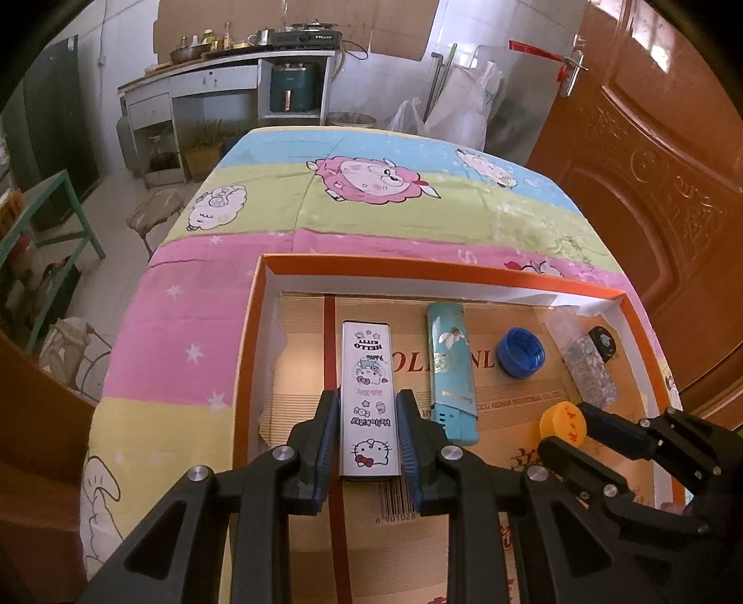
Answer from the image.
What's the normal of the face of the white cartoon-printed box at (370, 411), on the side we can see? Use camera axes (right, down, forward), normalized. (0.12, -0.62, -0.77)
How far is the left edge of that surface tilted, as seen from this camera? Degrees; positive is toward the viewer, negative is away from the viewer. 7
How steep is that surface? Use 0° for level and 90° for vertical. 2 degrees
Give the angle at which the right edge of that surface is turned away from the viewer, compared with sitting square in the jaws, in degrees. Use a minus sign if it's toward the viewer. 5
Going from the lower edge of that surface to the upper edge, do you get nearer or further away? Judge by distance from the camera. further away
